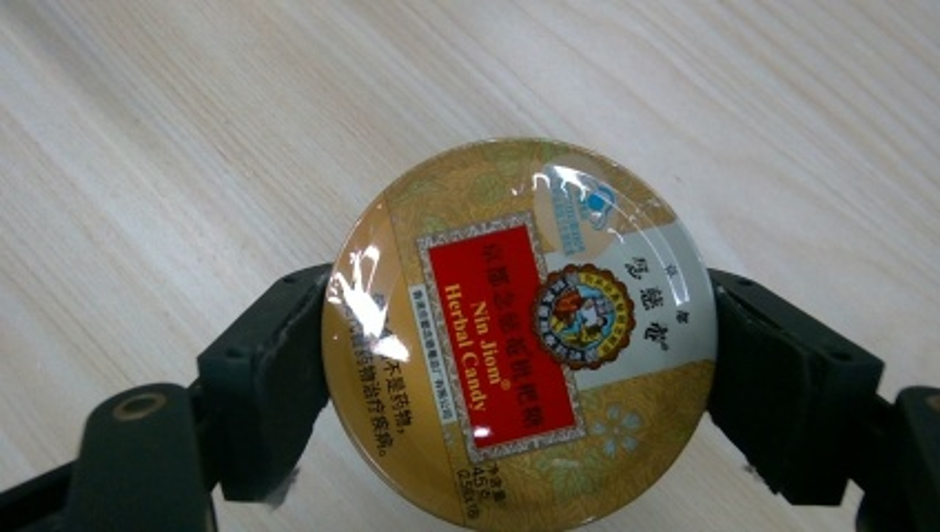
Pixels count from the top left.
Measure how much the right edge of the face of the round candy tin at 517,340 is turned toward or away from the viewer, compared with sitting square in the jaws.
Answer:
Toward the viewer by 1°.
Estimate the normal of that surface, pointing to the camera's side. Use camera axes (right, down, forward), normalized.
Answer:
x=-0.01, y=-0.05, z=-1.00
